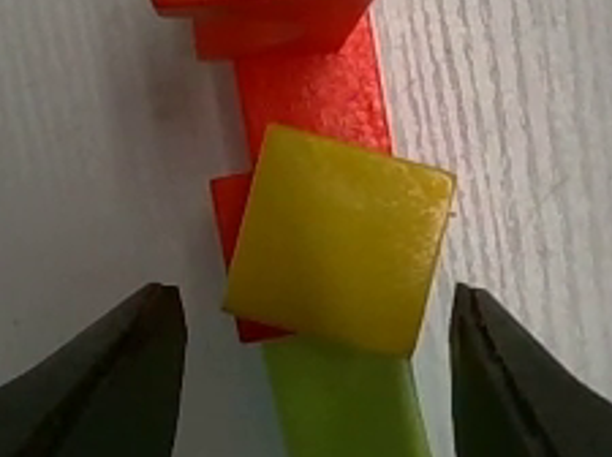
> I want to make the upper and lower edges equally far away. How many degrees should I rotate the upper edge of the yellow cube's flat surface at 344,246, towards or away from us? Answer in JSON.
{"turn": "away", "degrees": 1}
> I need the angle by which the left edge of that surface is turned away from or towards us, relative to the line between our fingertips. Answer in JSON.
{"direction": "towards", "degrees": 3}
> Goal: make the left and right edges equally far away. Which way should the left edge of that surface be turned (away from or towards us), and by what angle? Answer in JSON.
{"turn": "away", "degrees": 2}
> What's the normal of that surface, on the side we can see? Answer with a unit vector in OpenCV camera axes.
[0.00, 0.01, -1.00]
